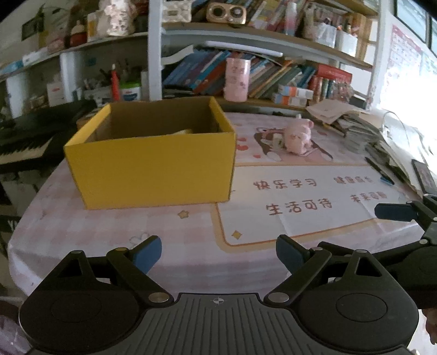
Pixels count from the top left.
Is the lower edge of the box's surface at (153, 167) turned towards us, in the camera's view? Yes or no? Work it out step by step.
Normal (right, down, forward): [0.18, 0.59, -0.79]
Result: No.
